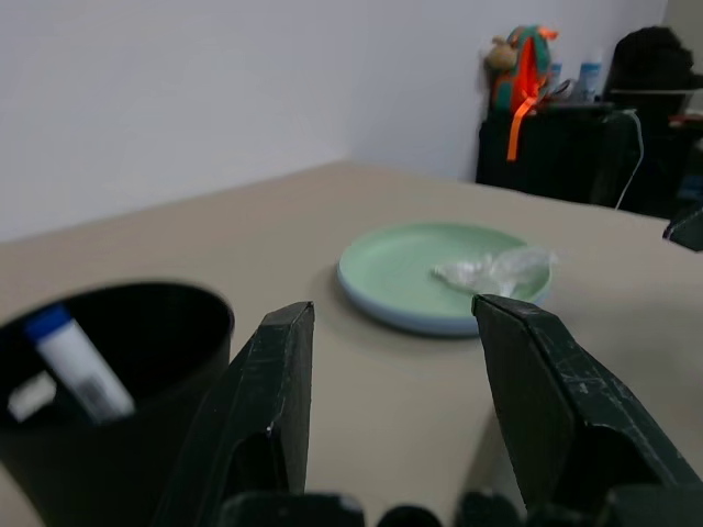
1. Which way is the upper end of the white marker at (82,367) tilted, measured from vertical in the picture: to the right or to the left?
left
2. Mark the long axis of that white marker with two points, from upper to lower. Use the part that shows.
(42,313) and (121,420)
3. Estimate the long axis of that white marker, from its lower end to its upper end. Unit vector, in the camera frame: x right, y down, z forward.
[-0.50, -0.85, -0.16]
